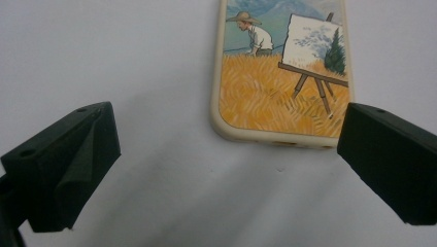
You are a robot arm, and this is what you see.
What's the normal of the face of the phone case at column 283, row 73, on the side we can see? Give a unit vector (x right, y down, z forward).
[0.09, -0.28, -0.96]
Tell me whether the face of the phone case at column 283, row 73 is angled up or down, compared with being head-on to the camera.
up
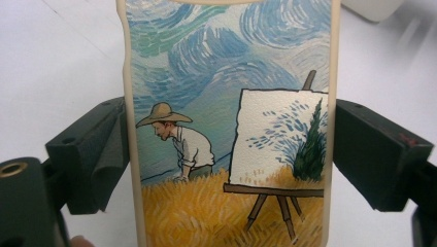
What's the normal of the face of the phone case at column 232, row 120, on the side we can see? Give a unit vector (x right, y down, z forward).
[0.02, 0.09, -1.00]
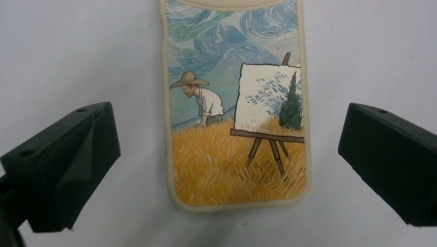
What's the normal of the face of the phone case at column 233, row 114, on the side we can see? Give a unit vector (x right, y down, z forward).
[0.07, -0.02, -1.00]
